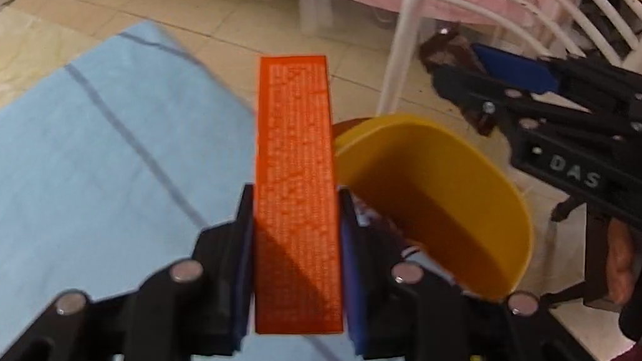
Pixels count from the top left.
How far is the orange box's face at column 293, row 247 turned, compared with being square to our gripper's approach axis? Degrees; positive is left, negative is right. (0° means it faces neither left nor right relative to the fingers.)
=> 2
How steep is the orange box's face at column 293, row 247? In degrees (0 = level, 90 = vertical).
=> 15 degrees
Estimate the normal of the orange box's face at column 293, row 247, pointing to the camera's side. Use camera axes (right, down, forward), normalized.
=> [0.05, -0.25, -0.97]
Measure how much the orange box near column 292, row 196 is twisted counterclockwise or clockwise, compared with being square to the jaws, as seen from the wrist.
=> Counterclockwise by 3 degrees
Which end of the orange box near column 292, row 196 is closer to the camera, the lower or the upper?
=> The lower end
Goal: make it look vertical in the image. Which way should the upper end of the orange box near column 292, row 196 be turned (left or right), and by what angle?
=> Turn it right by 2 degrees
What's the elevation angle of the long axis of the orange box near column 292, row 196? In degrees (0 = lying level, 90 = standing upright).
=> 13 degrees
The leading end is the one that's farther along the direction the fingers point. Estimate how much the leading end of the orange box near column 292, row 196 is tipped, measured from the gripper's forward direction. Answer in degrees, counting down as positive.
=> -47
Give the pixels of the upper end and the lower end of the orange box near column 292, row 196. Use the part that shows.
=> column 287, row 56 and column 298, row 335
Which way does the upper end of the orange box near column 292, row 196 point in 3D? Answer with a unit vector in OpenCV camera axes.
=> [-0.06, -0.96, 0.29]
